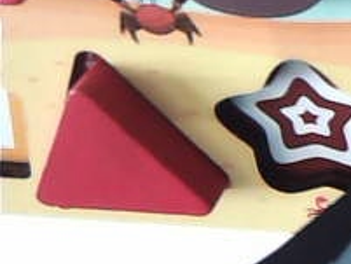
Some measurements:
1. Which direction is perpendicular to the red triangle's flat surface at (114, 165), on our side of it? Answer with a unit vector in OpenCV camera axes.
[-0.40, 0.66, -0.63]
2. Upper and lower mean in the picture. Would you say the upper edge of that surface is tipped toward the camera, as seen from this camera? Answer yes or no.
Yes
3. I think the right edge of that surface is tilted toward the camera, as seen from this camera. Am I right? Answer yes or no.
Yes
